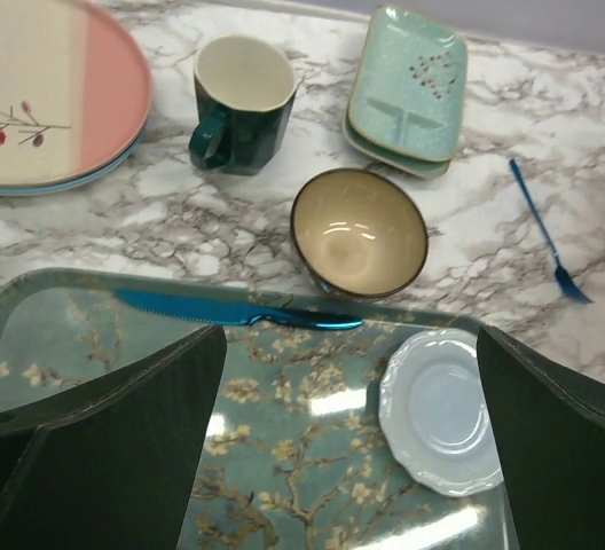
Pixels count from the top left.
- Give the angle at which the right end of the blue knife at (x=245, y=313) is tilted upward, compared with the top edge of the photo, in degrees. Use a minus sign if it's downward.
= -6
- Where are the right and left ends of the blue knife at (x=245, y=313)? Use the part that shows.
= (x=362, y=325) and (x=112, y=299)
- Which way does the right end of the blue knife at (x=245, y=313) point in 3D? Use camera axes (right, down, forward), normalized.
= x=0.98, y=0.13, z=0.15
